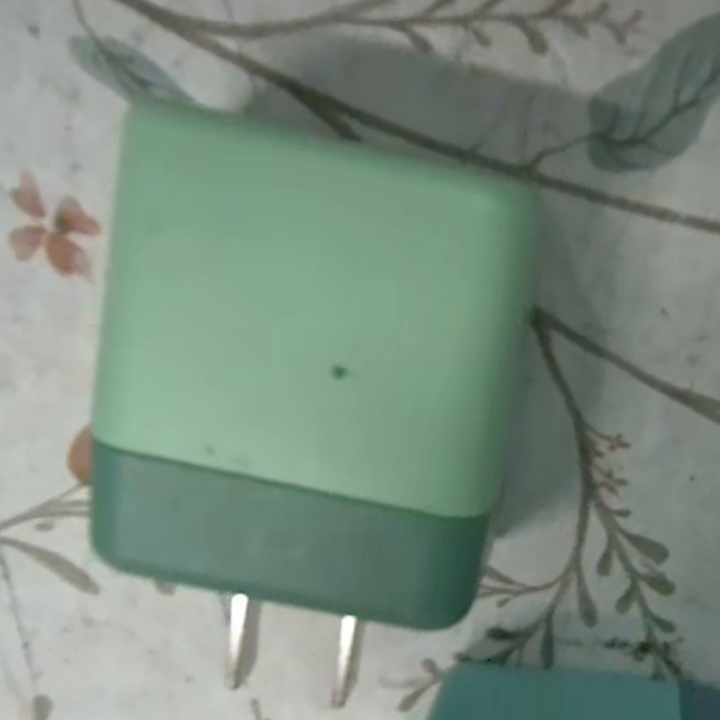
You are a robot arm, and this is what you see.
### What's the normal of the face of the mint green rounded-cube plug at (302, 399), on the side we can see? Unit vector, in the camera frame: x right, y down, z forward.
(-0.27, 0.19, -0.95)

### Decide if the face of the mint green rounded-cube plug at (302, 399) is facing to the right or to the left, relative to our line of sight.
Left

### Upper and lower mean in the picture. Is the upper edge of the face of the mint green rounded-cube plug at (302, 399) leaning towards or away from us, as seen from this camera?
Towards

